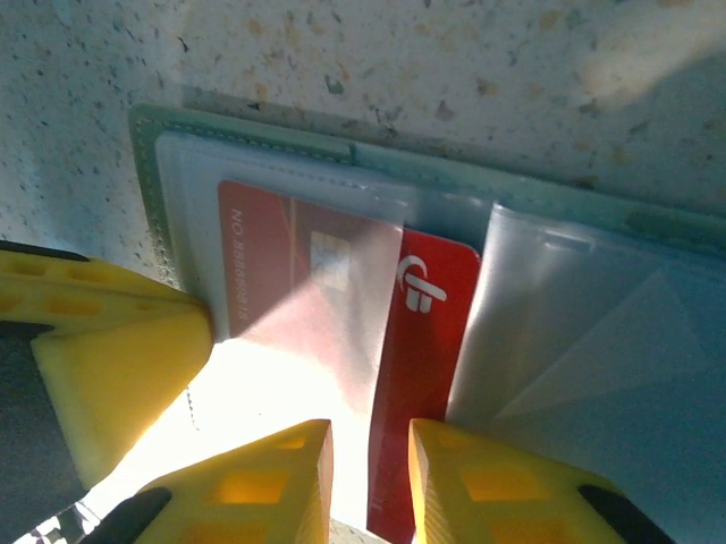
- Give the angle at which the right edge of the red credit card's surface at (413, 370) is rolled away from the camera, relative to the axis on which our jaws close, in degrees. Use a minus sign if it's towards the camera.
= -31
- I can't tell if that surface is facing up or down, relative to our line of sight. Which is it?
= Down
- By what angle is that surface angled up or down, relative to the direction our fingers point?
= 0°
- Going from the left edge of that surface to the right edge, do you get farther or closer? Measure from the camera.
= Closer
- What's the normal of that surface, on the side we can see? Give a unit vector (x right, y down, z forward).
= x=-0.52, y=0.38, z=-0.77
